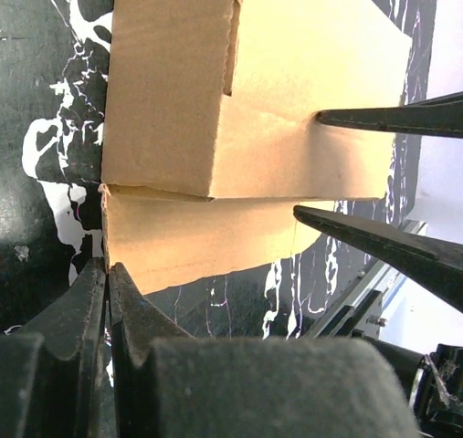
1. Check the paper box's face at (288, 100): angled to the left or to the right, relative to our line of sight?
Right
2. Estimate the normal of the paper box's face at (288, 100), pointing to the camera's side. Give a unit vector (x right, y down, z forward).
(0.83, 0.19, -0.52)
